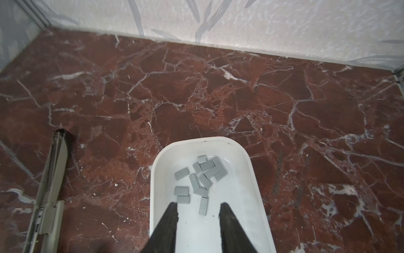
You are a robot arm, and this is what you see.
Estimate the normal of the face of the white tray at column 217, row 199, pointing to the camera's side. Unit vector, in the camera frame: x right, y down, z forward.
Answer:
[0.00, -0.42, -0.91]
